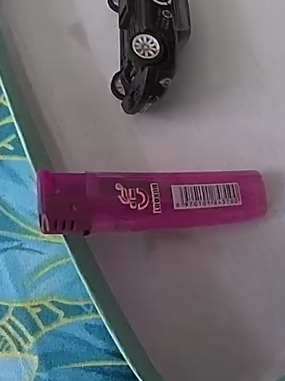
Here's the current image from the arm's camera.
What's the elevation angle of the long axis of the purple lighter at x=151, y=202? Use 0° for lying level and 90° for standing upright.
21°
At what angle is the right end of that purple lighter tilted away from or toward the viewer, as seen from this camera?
23° away
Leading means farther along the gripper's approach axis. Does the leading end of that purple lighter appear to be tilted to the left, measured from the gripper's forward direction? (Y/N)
N
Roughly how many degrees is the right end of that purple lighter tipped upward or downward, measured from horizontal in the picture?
2° up
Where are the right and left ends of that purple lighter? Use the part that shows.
x=265, y=193 and x=37, y=203
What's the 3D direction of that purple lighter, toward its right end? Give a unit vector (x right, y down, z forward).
(0.94, -0.02, 0.35)
